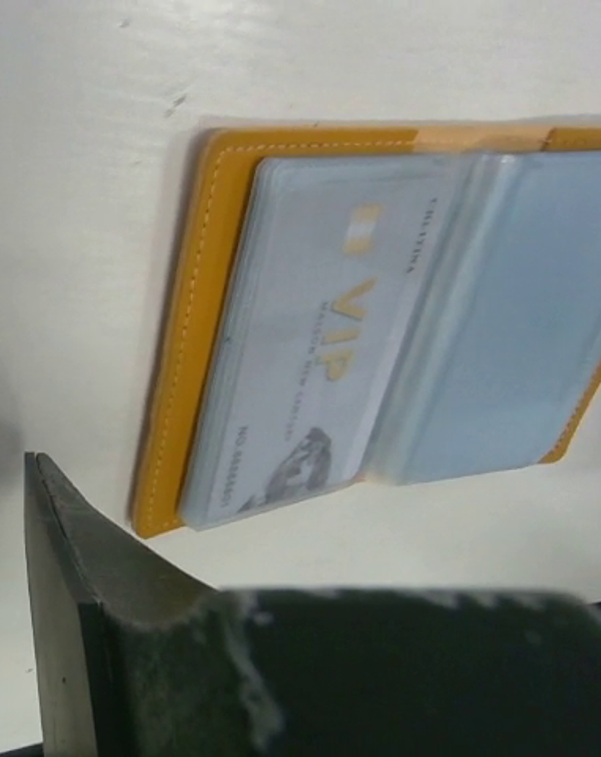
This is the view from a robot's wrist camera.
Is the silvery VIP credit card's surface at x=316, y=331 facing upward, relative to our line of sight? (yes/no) no
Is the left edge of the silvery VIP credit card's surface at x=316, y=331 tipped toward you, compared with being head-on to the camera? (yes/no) yes
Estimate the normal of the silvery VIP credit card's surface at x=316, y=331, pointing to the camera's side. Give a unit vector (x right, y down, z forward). [0.69, 0.41, -0.59]
